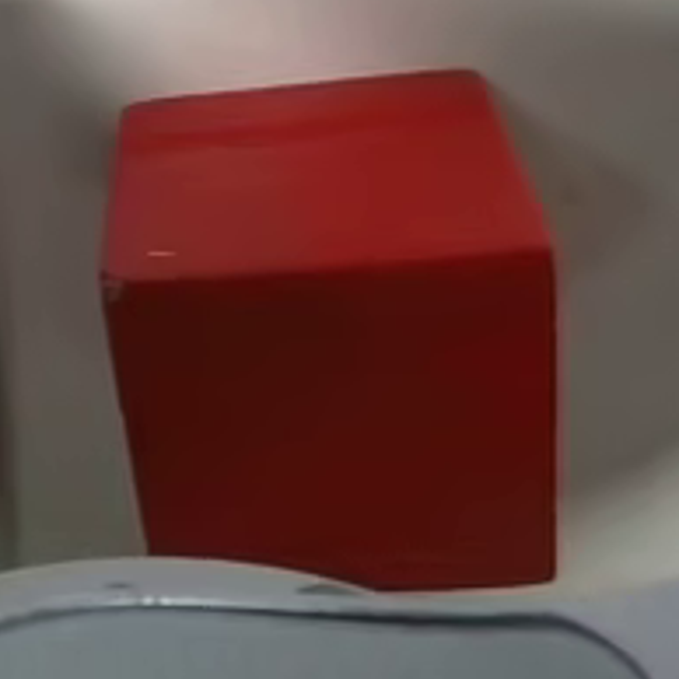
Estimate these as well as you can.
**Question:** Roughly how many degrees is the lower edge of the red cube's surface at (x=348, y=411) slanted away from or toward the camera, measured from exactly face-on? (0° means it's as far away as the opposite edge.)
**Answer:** 36° away from the camera

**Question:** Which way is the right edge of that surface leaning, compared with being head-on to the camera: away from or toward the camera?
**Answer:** away from the camera

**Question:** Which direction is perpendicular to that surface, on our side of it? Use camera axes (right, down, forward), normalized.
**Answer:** (0.14, 0.54, -0.83)

